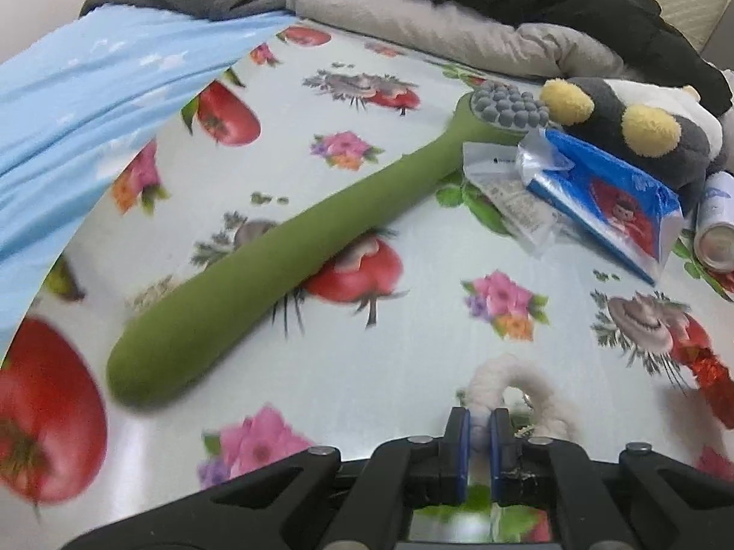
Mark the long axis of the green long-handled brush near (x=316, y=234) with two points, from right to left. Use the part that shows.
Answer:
(x=539, y=97) and (x=118, y=401)
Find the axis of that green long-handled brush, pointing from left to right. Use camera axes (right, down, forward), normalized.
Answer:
x=0.58, y=-0.51, z=0.63
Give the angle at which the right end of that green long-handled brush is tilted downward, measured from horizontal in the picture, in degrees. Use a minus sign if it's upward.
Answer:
-36
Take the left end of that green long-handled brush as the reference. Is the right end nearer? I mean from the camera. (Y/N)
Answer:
N
